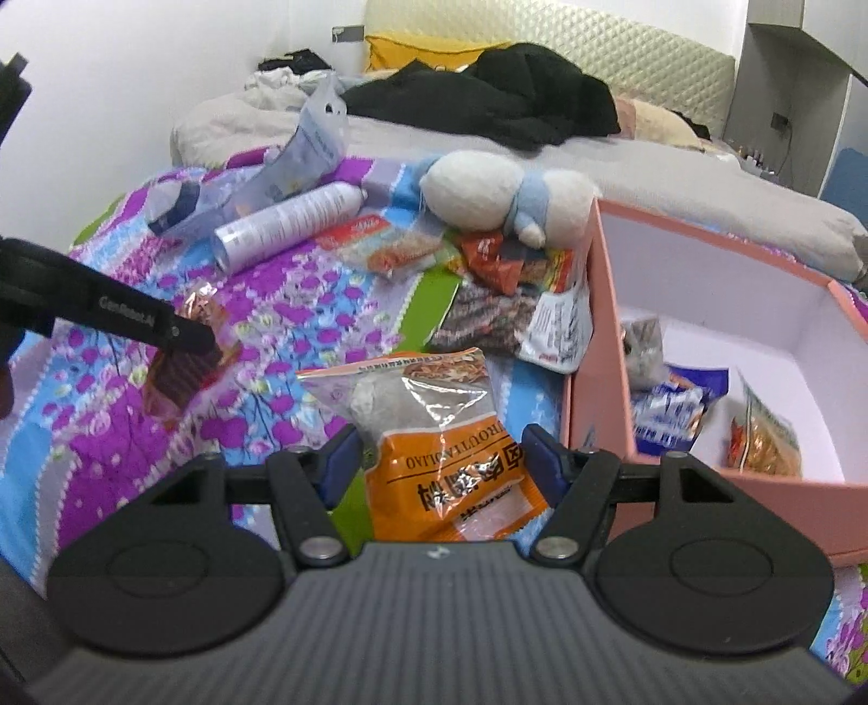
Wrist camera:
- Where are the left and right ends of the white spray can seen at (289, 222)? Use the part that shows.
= (215, 259) and (365, 190)
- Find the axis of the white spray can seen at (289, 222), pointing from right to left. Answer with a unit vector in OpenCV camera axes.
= (-0.63, 0.53, -0.57)
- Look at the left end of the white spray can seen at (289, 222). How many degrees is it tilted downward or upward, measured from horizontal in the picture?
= 25° downward
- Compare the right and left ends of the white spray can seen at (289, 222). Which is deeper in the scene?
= the right end
